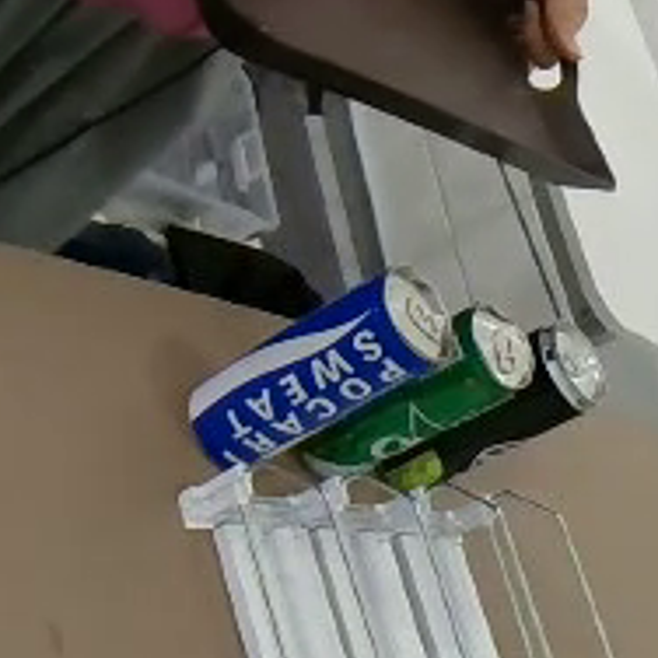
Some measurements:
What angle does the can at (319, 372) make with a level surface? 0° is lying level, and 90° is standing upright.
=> 86 degrees
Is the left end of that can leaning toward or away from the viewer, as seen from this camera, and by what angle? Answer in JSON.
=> {"direction": "away", "degrees": 29}
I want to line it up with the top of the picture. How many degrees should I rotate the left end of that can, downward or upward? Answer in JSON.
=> {"turn": "up", "degrees": 31}
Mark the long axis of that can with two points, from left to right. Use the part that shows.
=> (201, 446) and (438, 301)
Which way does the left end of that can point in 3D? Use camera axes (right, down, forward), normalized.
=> x=-0.77, y=0.46, z=0.45
